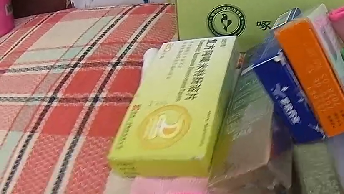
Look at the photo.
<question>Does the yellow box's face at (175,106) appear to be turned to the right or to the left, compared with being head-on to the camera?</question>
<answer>to the left</answer>
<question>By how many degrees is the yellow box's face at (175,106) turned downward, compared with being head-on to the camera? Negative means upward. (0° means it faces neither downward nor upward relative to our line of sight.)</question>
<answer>-48</answer>
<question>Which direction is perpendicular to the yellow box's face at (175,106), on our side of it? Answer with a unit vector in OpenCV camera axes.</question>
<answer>(-0.31, -0.73, -0.60)</answer>
